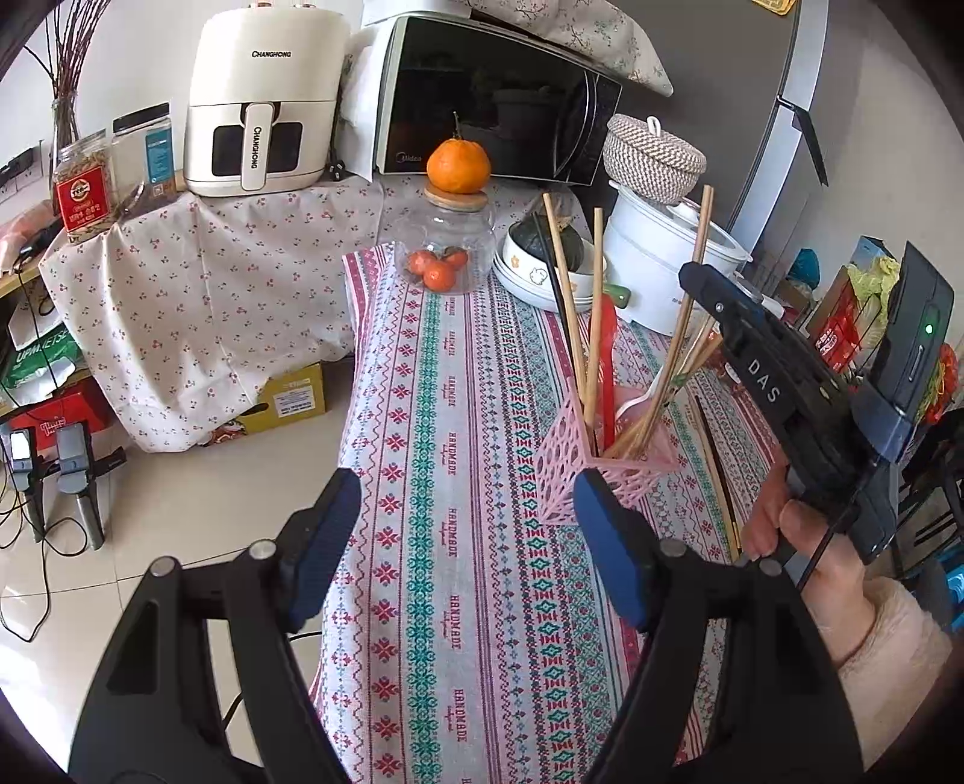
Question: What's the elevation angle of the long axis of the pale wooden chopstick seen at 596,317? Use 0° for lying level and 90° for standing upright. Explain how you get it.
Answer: Ends: upper 597,207; lower 587,427
Axis, lower to upper (right, down, forward): [-0.07, -0.85, -0.52]
Up: [0.23, -0.66, -0.72]
Result: 67 deg.

